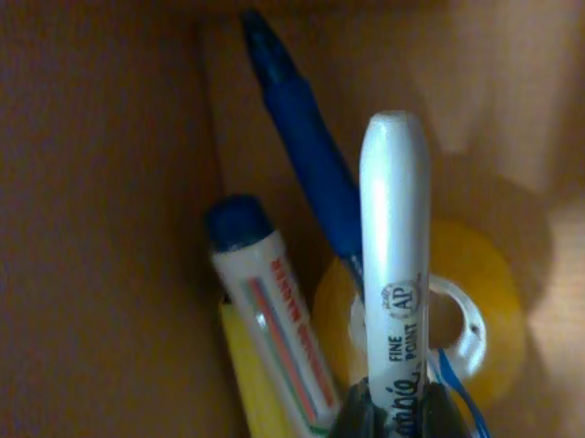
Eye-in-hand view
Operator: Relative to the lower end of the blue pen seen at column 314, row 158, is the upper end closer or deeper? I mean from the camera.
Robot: deeper
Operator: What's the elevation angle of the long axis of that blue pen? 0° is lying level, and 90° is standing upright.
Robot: 9°
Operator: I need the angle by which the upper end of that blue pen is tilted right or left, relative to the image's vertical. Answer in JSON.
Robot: {"direction": "left", "degrees": 23}
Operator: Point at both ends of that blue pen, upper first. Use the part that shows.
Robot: column 251, row 8 and column 369, row 286
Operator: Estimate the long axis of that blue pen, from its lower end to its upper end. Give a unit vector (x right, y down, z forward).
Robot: [-0.38, -0.92, 0.09]
